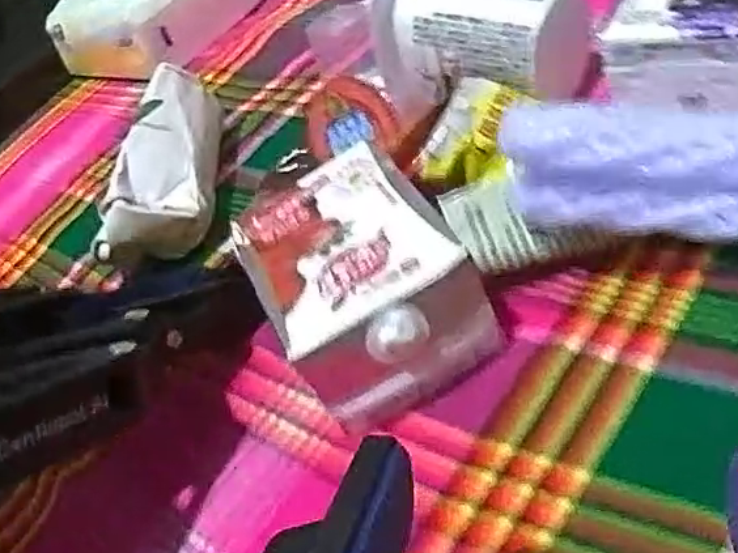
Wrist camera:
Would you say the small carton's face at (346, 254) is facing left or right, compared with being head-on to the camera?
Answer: Left
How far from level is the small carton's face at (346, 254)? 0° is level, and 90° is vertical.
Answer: 3°
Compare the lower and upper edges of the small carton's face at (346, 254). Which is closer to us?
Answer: The lower edge
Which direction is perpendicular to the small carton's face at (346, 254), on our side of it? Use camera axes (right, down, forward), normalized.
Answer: (-0.41, -0.70, -0.59)
